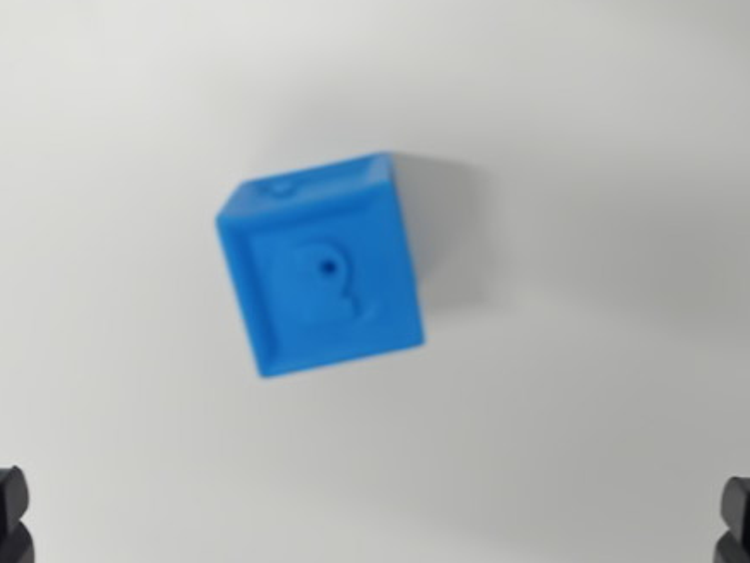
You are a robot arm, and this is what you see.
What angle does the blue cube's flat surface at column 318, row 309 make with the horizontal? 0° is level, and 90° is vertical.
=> 6°
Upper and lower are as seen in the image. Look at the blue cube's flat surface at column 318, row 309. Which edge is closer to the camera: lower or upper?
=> the upper edge
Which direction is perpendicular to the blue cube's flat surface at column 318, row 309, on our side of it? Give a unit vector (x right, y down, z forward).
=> (-0.05, 0.22, -0.97)
